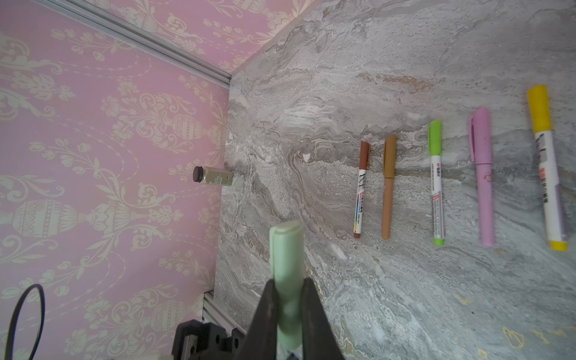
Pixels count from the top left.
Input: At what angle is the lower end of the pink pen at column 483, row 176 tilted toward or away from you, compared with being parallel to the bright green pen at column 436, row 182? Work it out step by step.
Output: Ends: lower column 490, row 246; upper column 477, row 108
Axis, upper to lower (right, down, forward): (-0.03, 0.99, -0.11)
Other ends: lower column 438, row 245; upper column 434, row 120
Other axis, upper to lower: (-0.05, 0.99, -0.10)
Result: 0°
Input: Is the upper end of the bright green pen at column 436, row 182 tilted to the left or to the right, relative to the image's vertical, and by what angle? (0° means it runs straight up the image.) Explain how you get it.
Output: Ends: upper column 434, row 120; lower column 438, row 245
Result: 2° to the left
